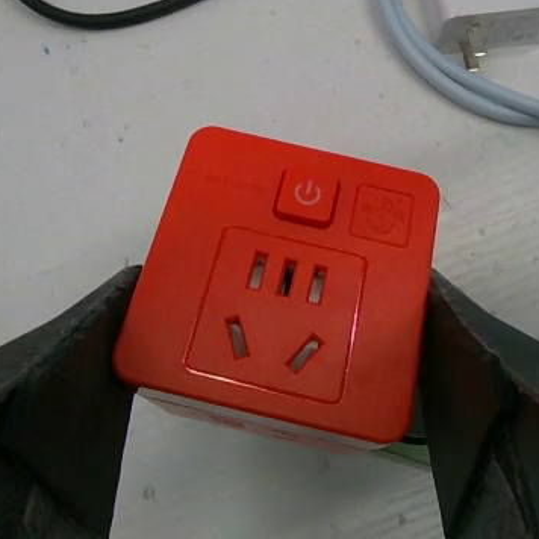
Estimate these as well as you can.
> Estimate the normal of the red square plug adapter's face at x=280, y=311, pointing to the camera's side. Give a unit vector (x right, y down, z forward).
x=-0.03, y=-0.24, z=-0.97
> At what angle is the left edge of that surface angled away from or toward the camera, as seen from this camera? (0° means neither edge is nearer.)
away from the camera by 1°
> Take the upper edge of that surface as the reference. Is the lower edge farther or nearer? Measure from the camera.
nearer
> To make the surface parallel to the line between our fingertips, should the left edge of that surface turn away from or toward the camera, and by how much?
turn it away from the camera by 2°
